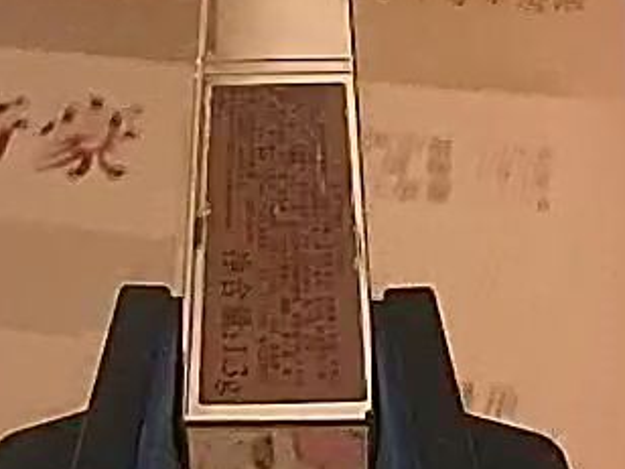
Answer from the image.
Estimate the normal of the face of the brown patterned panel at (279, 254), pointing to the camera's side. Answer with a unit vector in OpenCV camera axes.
x=-0.04, y=-0.51, z=-0.86
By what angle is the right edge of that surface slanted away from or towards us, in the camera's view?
Towards us by 4°.
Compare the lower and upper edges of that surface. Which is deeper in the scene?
The upper edge.
